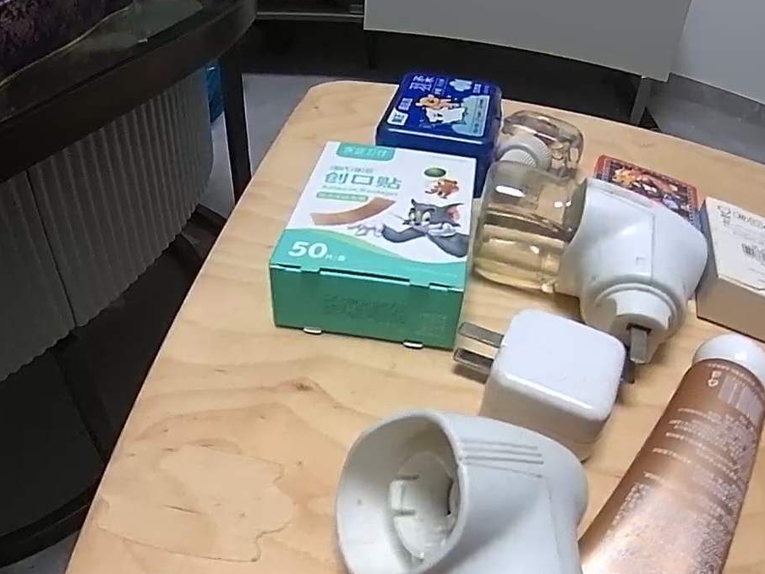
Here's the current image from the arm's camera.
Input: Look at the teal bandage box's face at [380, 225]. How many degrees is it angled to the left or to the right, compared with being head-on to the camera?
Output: 3° right.
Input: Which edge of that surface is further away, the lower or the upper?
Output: Upper.
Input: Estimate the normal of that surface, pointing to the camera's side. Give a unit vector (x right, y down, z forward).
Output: x=0.03, y=-0.76, z=-0.65
